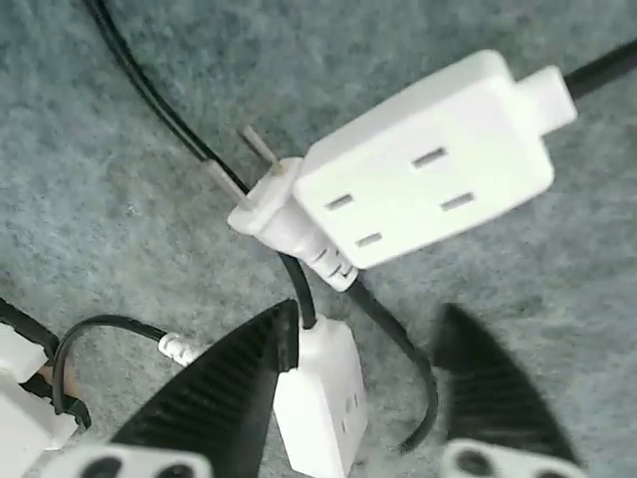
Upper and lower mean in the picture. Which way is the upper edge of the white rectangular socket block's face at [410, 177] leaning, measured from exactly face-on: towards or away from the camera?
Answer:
Towards
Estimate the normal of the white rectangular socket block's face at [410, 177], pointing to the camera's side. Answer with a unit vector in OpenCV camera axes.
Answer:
(-0.22, 0.53, -0.82)
